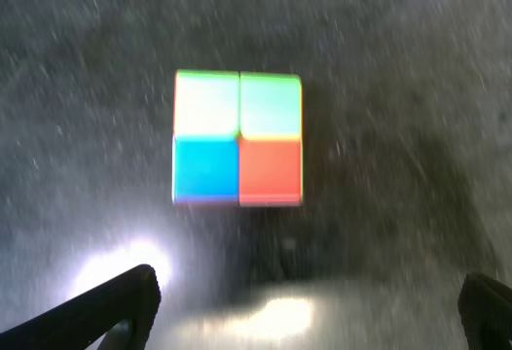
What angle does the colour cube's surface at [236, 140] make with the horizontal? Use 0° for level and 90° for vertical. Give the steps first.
Normal (right, down, forward): x=0.00, y=-0.09, z=-1.00
Up: x=-0.02, y=-0.11, z=-0.99
Result: 2 deg

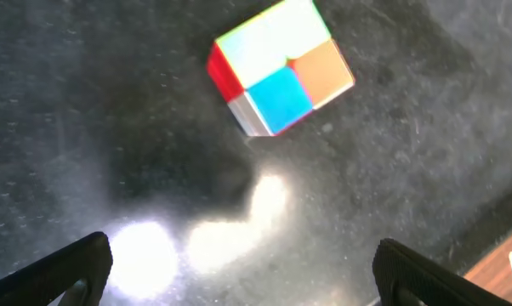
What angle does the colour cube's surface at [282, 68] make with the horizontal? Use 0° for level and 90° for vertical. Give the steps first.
Normal (right, down, forward): x=0.23, y=0.09, z=-0.97
Up: x=0.24, y=0.03, z=-0.97
Result: 4 deg

